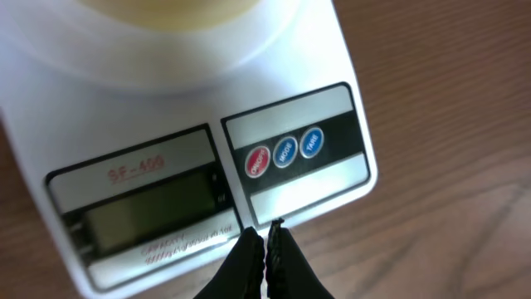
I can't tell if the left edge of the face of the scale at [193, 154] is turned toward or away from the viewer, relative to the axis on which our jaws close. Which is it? Toward
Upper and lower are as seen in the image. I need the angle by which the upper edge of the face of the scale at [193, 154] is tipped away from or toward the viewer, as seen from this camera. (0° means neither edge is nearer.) 5° toward
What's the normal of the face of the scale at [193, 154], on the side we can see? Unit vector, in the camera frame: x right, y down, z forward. (0.25, 0.07, -0.96)
